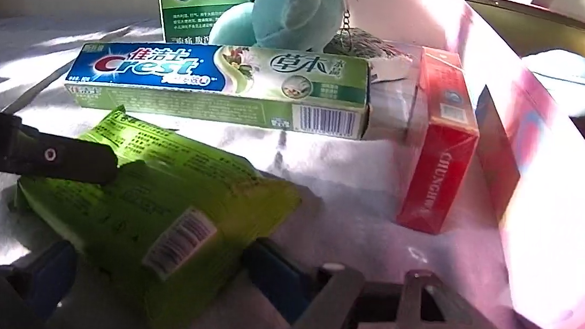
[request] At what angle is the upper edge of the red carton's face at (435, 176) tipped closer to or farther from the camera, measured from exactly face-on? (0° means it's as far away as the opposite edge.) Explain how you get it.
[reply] Normal (right, down, forward): [-0.30, 0.54, -0.78]
Result: 35 degrees closer to the camera
